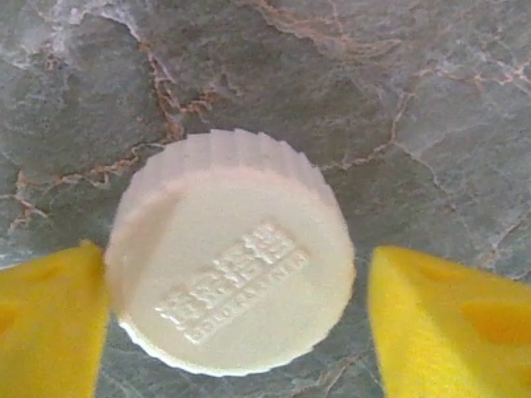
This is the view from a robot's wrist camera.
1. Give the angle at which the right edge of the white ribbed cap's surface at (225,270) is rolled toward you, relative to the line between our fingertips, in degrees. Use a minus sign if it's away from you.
0
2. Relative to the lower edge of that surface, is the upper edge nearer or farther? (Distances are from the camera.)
Nearer
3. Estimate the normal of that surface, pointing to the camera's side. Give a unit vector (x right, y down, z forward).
[0.06, 0.49, -0.87]
